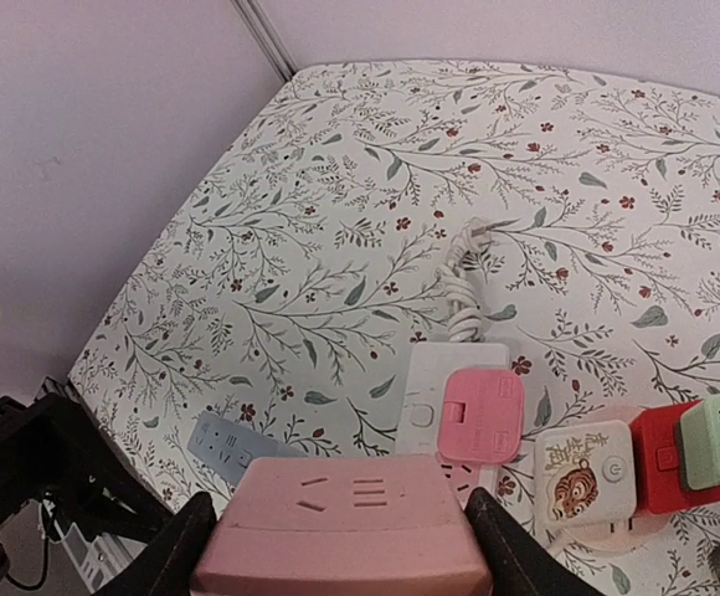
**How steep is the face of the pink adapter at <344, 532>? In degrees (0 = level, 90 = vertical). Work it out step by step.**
Normal (right, down, forward): [-0.03, -1.00, -0.06]
Up: [-0.36, -0.50, -0.79]
Result: 57 deg

